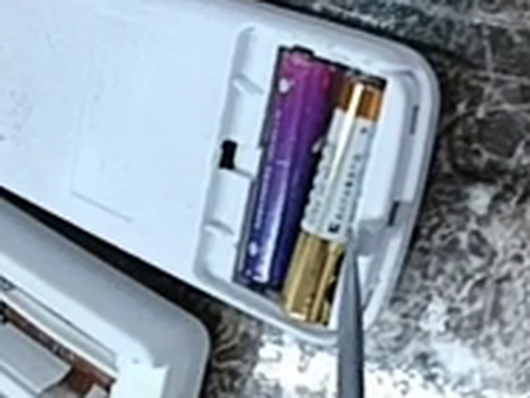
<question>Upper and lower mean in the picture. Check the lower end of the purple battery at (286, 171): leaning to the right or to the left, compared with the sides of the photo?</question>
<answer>To the left.</answer>
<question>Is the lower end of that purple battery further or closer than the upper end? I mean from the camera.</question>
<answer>Further.</answer>
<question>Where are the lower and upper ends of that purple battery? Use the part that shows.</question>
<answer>(260, 289) and (313, 53)</answer>
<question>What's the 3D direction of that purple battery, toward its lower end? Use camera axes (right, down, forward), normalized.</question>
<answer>x=-0.20, y=0.93, z=0.32</answer>
